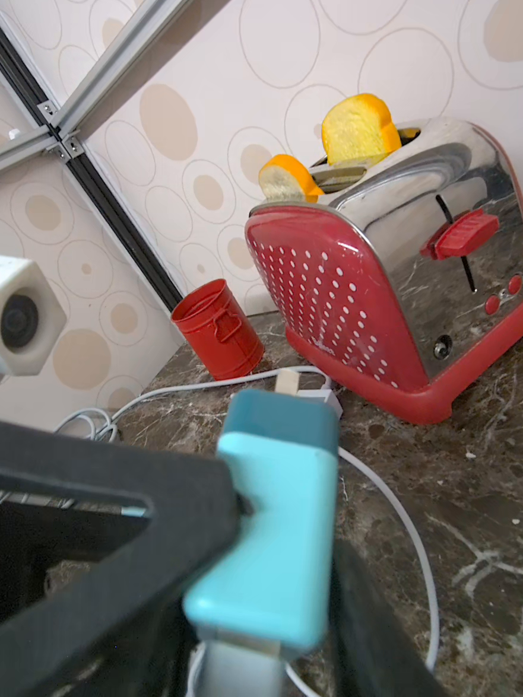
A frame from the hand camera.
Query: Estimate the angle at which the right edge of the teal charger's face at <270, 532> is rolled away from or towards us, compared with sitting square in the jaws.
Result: Away by 4°.
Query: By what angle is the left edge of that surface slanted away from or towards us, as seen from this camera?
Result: Towards by 6°.
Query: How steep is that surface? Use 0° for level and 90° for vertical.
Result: 41°.
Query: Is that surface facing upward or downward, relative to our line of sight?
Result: Up.
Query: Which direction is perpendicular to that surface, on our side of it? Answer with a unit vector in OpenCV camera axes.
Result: x=0.08, y=-0.56, z=-0.82
